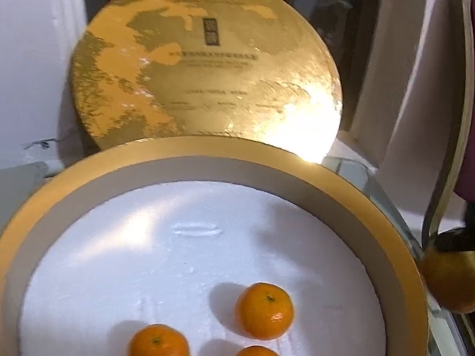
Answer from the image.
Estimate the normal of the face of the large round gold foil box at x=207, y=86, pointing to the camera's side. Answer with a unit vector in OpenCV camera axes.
[0.17, -0.09, -0.98]
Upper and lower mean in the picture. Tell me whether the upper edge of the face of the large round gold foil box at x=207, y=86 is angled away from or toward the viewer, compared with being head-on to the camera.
Away from the viewer
